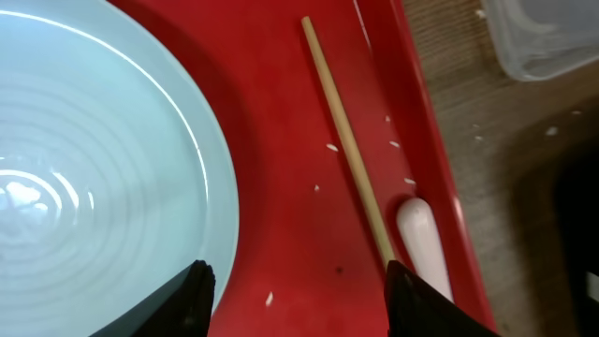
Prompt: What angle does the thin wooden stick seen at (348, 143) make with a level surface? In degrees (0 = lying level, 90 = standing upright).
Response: 1 degree

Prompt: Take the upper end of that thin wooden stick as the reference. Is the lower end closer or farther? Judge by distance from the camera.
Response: Farther

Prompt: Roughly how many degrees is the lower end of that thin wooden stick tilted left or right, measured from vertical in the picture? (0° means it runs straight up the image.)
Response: 19 degrees right

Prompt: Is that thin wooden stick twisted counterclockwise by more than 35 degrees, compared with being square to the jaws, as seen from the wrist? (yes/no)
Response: No

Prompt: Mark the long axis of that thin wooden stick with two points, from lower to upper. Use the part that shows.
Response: (391, 266) and (304, 17)

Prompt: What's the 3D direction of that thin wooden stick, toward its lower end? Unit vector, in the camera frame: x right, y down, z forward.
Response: (0.36, 0.91, 0.20)

